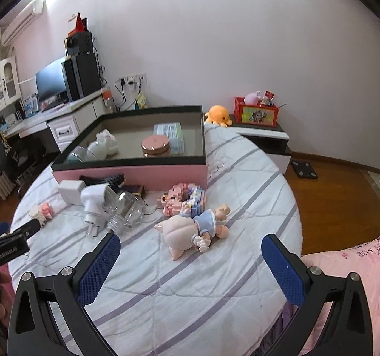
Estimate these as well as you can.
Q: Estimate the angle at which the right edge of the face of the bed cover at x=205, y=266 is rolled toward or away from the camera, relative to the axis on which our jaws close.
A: Toward by 3°
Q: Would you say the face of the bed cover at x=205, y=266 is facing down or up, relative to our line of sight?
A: Up
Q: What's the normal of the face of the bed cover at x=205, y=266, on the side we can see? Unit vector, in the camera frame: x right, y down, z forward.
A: x=-0.04, y=-0.76, z=-0.65
